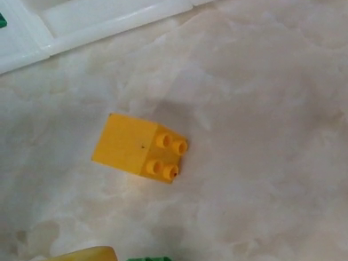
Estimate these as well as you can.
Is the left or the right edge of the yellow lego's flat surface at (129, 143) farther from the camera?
left
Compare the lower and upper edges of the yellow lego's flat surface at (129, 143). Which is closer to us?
lower
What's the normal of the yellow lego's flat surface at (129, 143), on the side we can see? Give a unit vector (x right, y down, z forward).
x=-0.55, y=-0.32, z=-0.78
